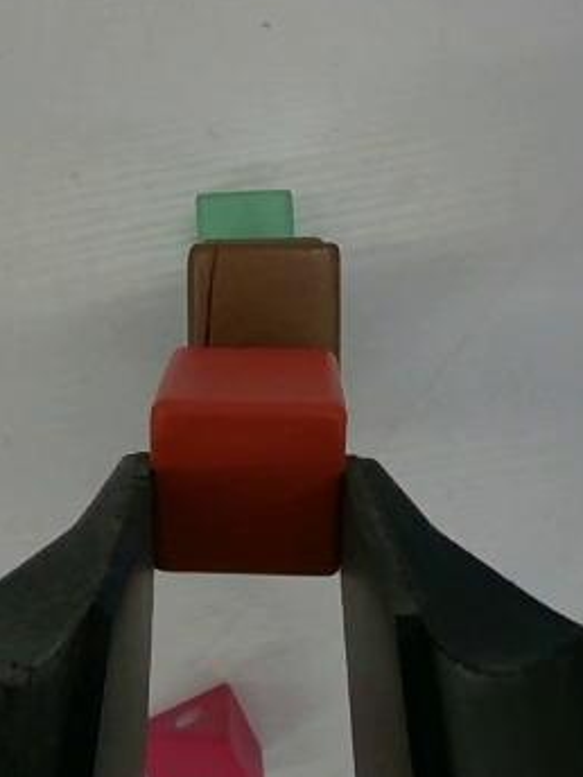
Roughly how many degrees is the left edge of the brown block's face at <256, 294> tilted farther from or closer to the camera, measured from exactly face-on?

closer by 1°

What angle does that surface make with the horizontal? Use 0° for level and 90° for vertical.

2°

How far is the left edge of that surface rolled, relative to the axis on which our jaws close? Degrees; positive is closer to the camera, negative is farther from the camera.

2

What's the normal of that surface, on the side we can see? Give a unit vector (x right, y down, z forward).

[0.05, 0.12, -0.99]

